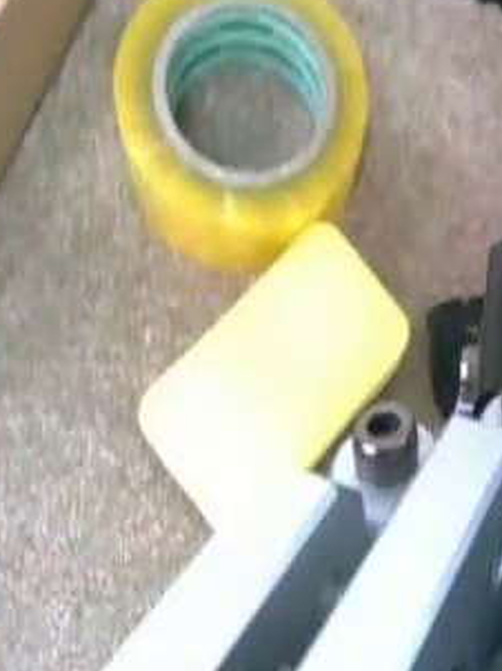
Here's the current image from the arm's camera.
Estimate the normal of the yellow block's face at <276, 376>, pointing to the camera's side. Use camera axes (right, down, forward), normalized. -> (0.02, -0.31, -0.95)
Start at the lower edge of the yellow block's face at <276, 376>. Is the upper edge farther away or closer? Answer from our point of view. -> farther away
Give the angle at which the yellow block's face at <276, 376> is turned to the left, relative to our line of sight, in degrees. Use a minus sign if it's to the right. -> -3
